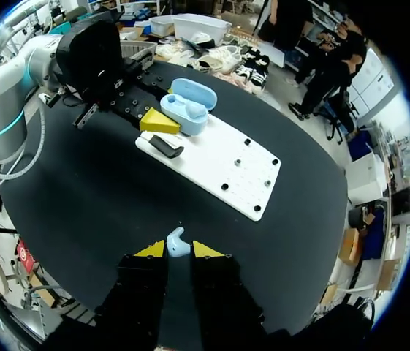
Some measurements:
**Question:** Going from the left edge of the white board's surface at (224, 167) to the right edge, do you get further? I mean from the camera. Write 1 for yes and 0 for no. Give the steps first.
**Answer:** Normal (right, down, forward): (0.19, -0.30, -0.94)
Result: 1

